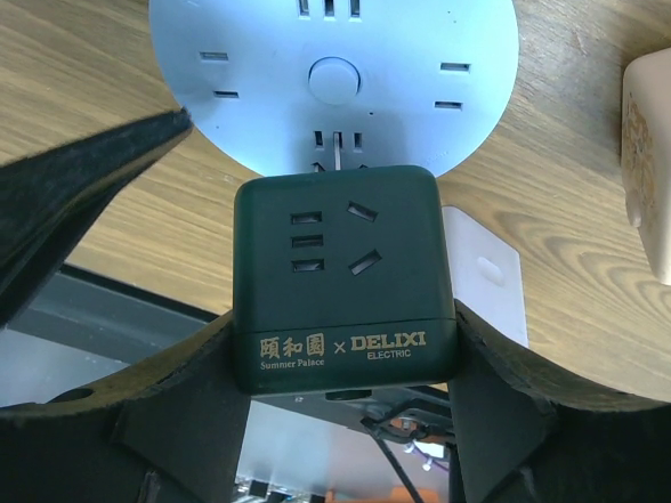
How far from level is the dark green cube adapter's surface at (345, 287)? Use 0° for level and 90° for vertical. 66°
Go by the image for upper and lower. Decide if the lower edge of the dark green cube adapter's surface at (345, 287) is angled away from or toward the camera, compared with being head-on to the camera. Toward the camera
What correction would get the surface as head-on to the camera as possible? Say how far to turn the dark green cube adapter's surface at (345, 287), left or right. Turn it right by 5°
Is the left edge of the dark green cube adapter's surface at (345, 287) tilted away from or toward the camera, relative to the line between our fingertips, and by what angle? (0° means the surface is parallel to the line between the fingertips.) Away from the camera by 2°
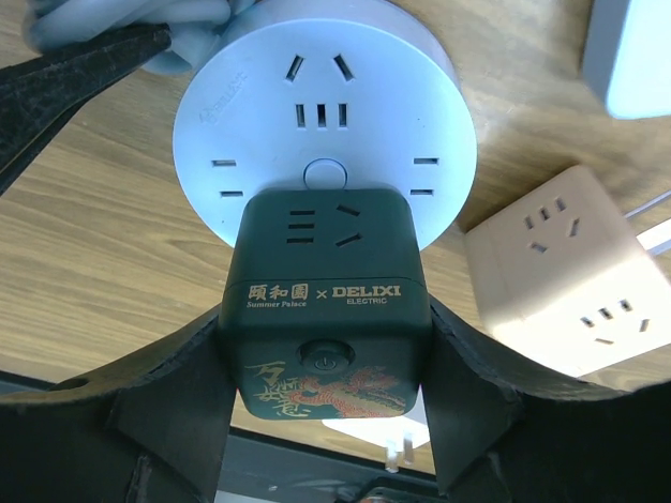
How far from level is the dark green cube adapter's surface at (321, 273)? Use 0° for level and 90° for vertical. 83°
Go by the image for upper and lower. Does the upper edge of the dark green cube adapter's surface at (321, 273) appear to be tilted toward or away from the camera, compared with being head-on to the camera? Away from the camera
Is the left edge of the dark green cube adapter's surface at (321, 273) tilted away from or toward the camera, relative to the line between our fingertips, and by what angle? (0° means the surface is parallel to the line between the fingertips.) Away from the camera by 1°
